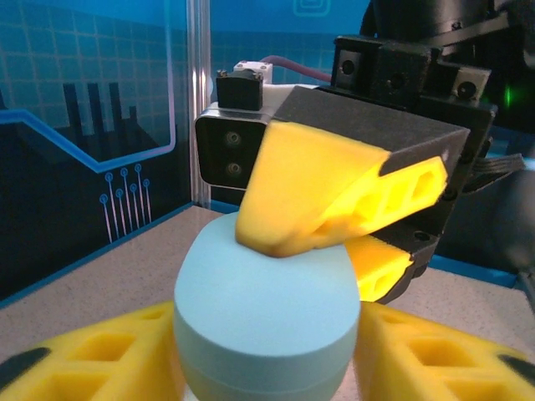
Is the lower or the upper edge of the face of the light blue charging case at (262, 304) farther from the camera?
Upper
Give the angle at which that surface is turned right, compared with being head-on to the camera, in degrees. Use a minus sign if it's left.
5
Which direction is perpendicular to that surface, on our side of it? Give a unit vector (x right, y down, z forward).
(0.07, -0.88, -0.47)
